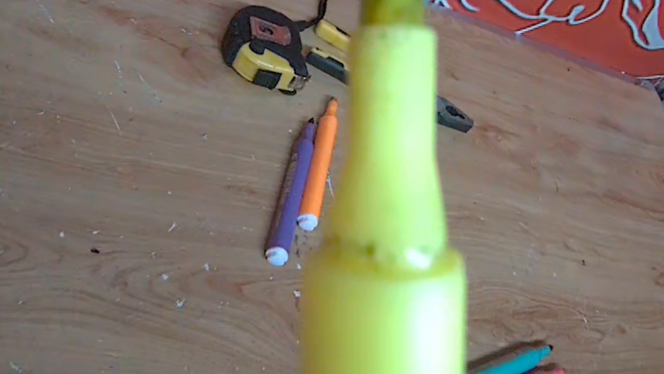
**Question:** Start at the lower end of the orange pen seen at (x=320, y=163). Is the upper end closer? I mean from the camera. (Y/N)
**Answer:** N

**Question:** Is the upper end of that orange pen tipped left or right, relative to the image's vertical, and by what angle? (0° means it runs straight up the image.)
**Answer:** 11 degrees right.

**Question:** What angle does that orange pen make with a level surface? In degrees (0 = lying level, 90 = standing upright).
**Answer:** 0 degrees.

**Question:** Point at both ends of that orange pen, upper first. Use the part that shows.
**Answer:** (x=333, y=98) and (x=306, y=231)

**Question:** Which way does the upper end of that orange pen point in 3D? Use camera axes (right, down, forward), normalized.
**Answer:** x=0.15, y=-0.80, z=0.59

